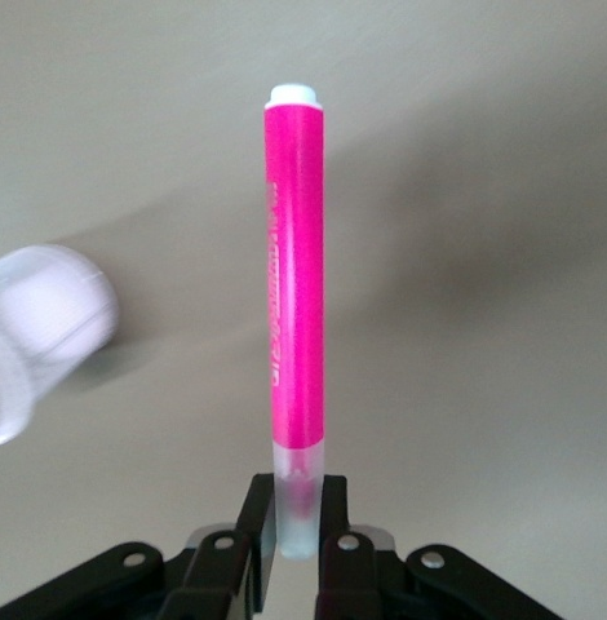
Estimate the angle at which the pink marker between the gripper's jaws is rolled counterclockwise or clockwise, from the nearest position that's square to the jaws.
2° CW.

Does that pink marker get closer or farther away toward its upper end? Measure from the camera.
Closer.

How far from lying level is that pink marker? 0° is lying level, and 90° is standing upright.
12°.

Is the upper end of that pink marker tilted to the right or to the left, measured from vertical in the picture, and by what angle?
0°.

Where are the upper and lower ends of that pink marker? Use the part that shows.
(294, 84) and (296, 558)

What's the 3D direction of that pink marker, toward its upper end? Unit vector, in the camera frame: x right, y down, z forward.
[0.00, -0.97, -0.23]

